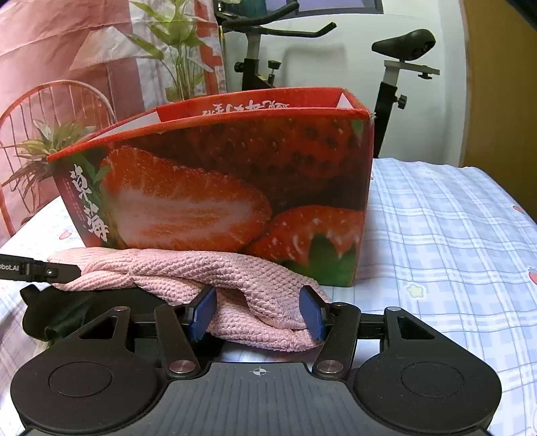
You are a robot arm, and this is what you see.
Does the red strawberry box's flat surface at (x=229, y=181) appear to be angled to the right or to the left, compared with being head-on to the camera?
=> Left
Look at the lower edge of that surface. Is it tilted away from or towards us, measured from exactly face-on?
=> Away
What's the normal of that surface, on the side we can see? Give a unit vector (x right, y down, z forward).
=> [-0.23, 0.55, -0.80]
